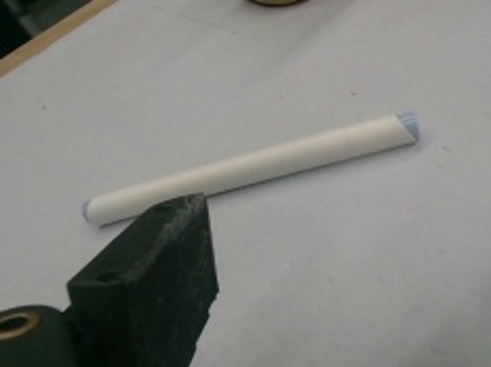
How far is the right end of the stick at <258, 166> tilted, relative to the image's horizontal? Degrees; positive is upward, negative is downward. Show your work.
Ends: right <418, 126>; left <83, 211>
Result: 14
